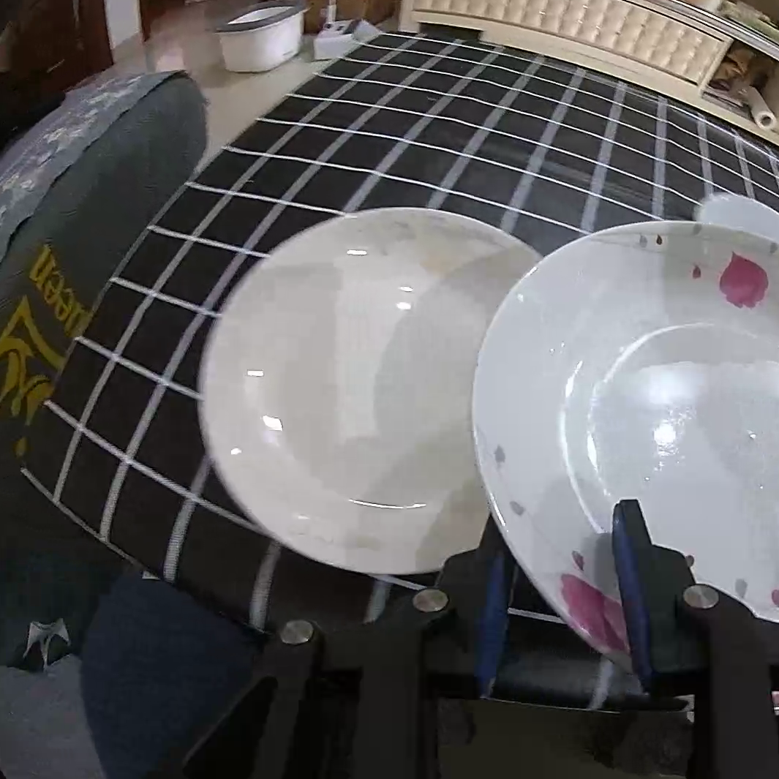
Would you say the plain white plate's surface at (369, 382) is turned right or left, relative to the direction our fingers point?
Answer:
right
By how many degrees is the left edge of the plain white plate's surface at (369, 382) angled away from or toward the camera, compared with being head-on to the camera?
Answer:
toward by 4 degrees
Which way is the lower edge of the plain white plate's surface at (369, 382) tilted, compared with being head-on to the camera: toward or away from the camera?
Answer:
toward
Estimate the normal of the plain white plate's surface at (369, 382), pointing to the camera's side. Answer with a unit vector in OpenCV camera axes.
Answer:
[0.11, -0.35, -0.93]
